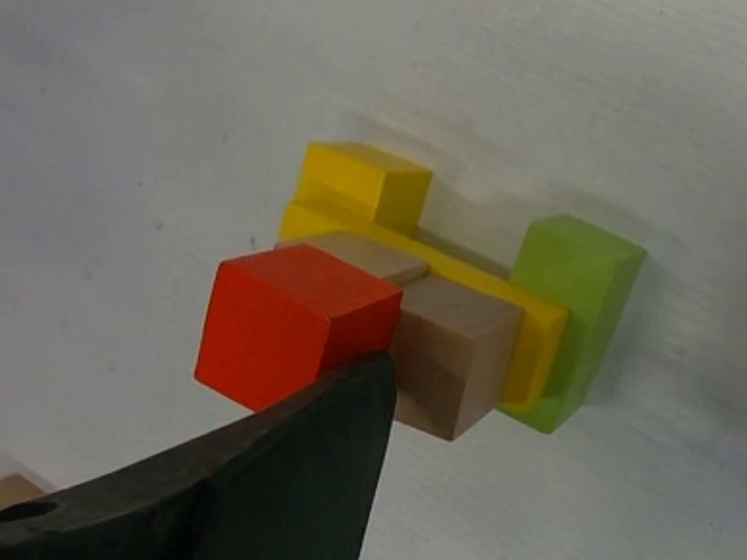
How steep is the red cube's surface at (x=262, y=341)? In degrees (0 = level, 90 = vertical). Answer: 3°.
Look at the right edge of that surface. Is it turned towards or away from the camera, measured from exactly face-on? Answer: Towards.
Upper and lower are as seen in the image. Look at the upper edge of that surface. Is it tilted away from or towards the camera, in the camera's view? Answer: Towards.
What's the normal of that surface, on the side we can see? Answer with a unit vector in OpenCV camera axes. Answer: (-0.51, 0.14, -0.85)
